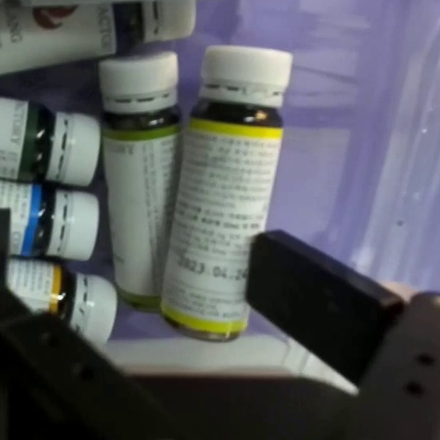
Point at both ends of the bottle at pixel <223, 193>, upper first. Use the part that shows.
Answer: <250, 47> and <197, 337>
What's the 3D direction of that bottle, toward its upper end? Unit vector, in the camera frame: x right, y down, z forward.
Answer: [0.18, -0.96, -0.22]
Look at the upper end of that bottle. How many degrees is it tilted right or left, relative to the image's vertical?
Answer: 10° right.
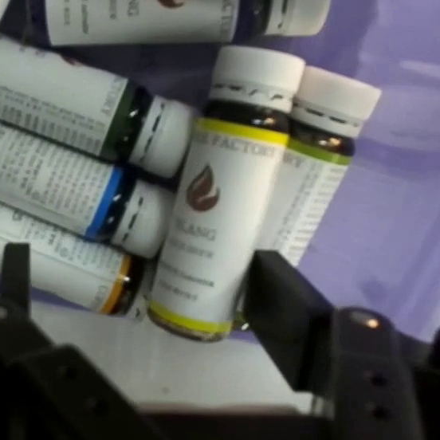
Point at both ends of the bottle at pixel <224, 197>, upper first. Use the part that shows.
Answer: <264, 49> and <187, 337>
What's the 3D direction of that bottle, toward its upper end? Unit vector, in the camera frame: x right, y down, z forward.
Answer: [0.25, -0.97, -0.08]
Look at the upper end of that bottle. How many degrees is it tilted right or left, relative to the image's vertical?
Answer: 15° right.
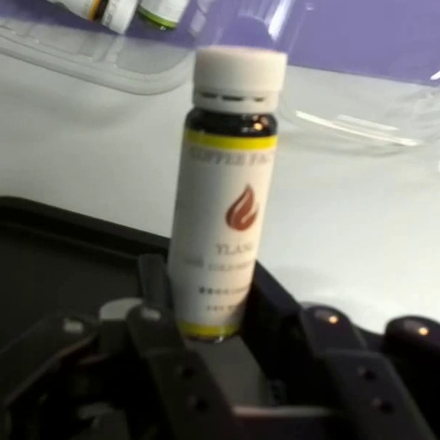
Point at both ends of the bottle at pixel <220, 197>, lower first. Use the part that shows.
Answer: <202, 339> and <240, 47>
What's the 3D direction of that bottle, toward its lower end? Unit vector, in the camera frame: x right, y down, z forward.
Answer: [-0.12, 0.95, 0.30]
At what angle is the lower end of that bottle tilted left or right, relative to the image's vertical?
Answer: 7° left.
